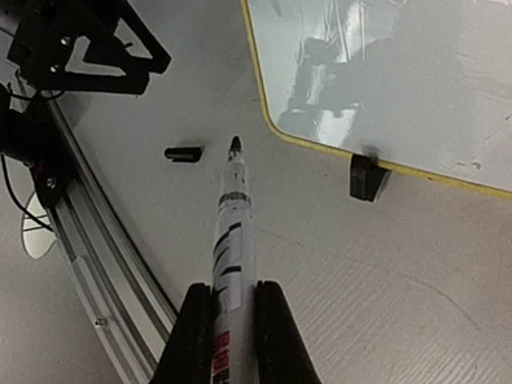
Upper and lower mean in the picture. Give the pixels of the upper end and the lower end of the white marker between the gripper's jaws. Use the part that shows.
(233, 138) and (234, 383)
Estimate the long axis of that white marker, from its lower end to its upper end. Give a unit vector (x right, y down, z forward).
[-0.04, -0.68, 0.74]
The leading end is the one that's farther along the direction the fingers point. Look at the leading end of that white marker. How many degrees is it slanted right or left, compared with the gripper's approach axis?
0°
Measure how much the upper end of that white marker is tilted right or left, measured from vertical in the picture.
0°
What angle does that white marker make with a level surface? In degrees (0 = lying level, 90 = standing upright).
26°
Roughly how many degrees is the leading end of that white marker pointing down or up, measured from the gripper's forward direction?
up by 1°
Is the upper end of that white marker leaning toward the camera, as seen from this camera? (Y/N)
N
